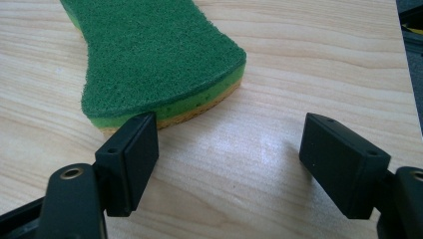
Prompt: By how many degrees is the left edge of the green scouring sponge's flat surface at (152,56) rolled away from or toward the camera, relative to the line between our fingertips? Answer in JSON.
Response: {"direction": "none", "degrees": 0}

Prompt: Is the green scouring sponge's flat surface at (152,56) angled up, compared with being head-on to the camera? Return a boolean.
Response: True

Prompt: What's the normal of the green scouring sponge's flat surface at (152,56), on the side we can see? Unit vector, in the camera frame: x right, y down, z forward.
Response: [0.01, -0.44, -0.90]

